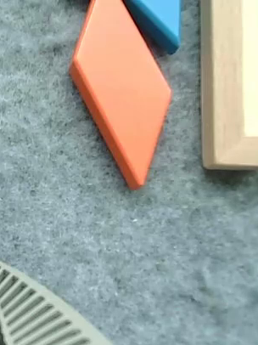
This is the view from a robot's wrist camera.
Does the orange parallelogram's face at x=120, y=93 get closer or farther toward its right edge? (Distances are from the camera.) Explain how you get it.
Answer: Normal (right, down, forward): [0.28, -0.16, -0.95]
Result: Farther.
